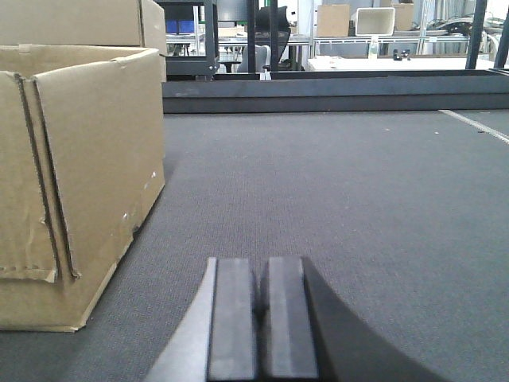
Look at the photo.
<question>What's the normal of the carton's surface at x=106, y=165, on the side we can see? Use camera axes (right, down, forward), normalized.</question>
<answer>[1.00, 0.05, -0.01]</answer>
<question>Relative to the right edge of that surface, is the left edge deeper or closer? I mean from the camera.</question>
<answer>closer</answer>
